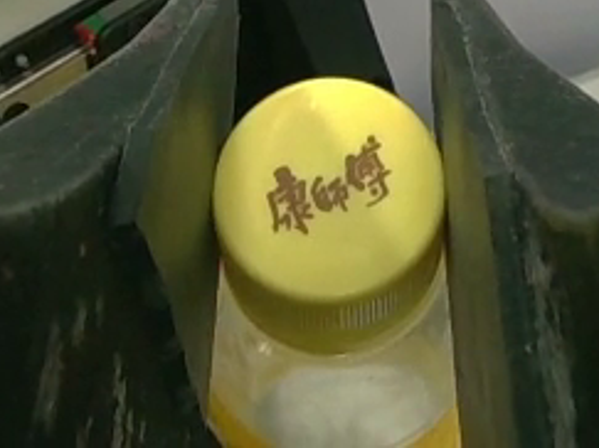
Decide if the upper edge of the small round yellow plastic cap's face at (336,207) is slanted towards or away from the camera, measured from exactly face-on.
Away from the camera
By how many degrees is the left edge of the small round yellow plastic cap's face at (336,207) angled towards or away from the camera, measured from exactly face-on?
Away from the camera by 4 degrees
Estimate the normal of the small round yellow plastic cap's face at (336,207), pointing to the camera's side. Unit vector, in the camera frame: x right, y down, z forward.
[-0.10, -0.30, -0.95]
